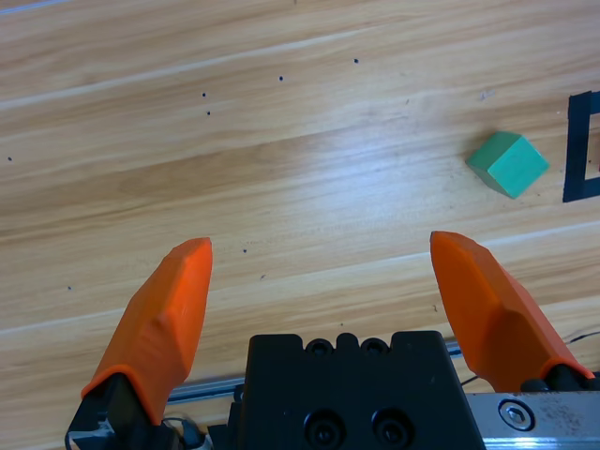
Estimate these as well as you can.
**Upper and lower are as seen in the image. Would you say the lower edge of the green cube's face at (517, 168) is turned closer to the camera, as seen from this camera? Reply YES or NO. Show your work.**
Normal (right, down, forward): (0.03, 0.32, -0.95)
Result: NO

